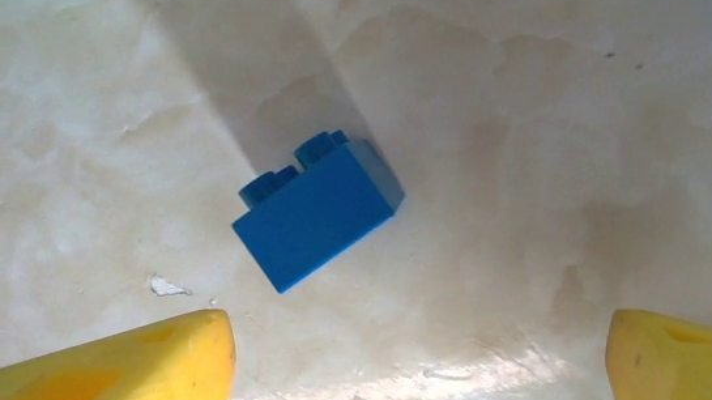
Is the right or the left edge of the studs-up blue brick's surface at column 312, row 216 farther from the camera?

Left

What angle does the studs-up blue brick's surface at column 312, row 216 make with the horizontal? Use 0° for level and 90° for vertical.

1°

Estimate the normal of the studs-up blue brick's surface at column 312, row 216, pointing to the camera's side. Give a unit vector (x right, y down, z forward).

[-0.18, 0.16, -0.97]

